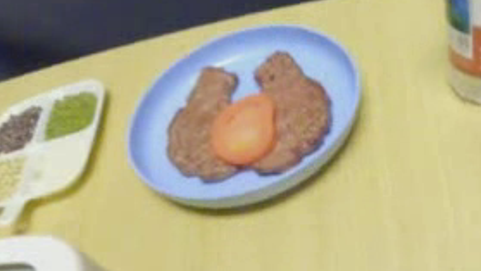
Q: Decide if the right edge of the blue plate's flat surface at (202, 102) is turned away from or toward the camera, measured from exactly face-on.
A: Toward.
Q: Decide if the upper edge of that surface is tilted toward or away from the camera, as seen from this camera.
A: Away.
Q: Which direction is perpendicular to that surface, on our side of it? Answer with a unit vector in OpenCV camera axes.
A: (-0.32, -0.62, -0.72)
